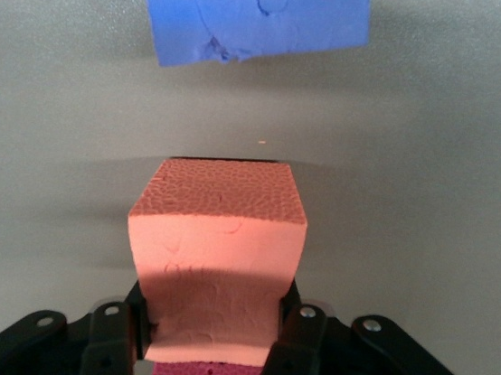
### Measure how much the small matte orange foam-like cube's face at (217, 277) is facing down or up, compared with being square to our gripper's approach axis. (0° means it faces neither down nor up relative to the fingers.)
14 degrees down.

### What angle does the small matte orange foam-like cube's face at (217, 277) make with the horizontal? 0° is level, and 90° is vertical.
3 degrees.

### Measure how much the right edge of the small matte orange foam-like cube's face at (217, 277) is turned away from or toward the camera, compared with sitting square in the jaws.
1 degree away.

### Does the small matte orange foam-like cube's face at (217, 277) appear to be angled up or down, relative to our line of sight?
Down.

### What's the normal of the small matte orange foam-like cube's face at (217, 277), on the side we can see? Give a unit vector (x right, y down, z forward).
(0.04, 0.39, -0.92)

